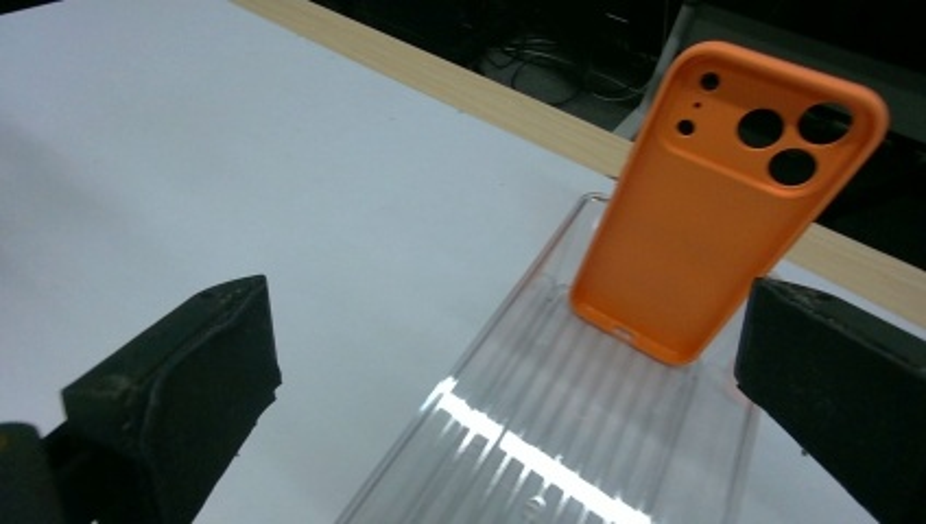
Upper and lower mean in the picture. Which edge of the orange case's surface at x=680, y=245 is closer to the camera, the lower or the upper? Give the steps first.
Normal (right, down, forward): [-0.51, 0.54, -0.67]
Result: the upper edge
